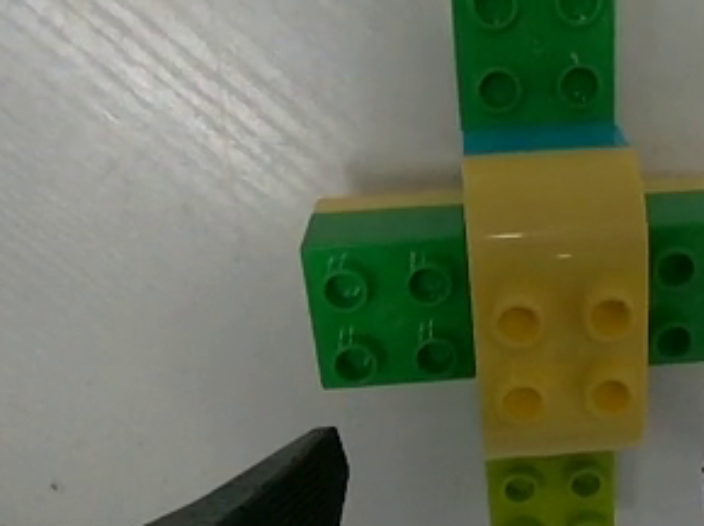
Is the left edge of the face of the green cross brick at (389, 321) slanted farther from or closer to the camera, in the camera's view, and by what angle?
farther by 4°
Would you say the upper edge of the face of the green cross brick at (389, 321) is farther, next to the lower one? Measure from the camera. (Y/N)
N
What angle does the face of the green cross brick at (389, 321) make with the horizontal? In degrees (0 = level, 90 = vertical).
2°
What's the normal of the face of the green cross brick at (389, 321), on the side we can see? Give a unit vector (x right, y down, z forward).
[-0.10, 0.35, -0.93]
